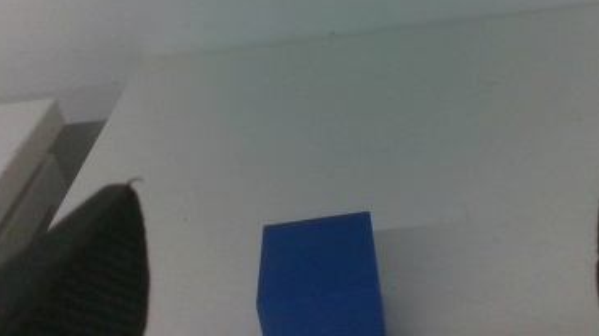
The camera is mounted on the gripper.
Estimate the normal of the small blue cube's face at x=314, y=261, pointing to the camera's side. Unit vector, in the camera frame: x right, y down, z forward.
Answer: (-0.16, -0.79, -0.59)
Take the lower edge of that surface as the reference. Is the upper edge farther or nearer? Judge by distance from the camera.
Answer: farther
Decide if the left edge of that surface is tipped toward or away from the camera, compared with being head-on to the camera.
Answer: away
